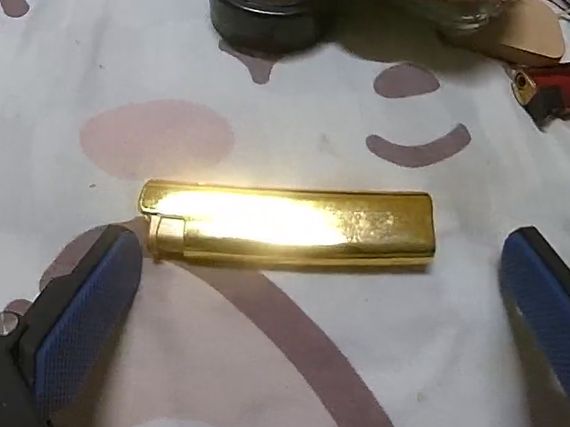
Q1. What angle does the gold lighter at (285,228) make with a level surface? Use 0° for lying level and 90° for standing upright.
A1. 2 deg

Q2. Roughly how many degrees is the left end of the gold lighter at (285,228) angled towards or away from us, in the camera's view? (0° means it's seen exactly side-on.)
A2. towards by 1 deg

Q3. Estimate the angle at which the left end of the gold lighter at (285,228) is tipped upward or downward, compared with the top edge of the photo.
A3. up by 2 deg

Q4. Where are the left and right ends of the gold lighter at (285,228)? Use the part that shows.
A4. (136,217) and (435,230)

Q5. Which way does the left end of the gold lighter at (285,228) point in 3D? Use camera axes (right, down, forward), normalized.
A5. [-1.00, -0.04, -0.02]

